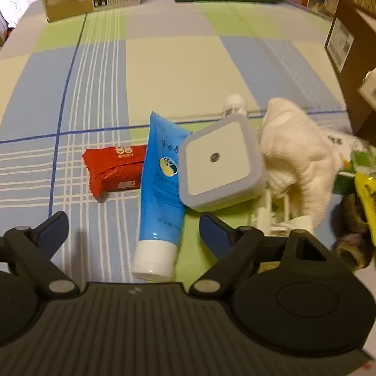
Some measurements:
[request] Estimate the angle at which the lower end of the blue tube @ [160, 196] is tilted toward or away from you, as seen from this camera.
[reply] toward me by 35°
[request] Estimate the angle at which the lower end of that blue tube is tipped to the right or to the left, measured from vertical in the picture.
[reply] to the left by 3°
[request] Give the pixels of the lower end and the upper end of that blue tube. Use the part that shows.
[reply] [155, 280] and [163, 112]
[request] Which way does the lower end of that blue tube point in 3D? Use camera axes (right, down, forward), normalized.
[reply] (0.03, 0.84, -0.55)
